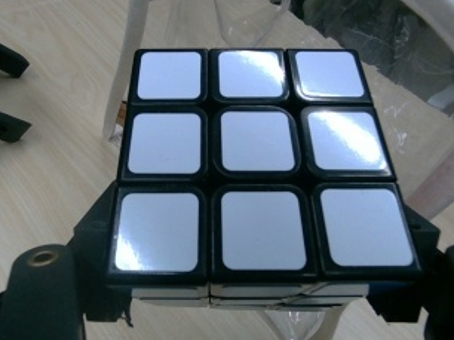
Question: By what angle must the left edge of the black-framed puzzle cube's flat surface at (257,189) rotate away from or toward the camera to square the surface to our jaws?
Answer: turn it toward the camera by 1 degree

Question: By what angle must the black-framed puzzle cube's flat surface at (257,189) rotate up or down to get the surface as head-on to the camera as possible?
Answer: turn it down by 24 degrees

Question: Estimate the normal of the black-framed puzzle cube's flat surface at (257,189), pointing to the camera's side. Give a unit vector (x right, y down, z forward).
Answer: x=0.04, y=-0.46, z=-0.89

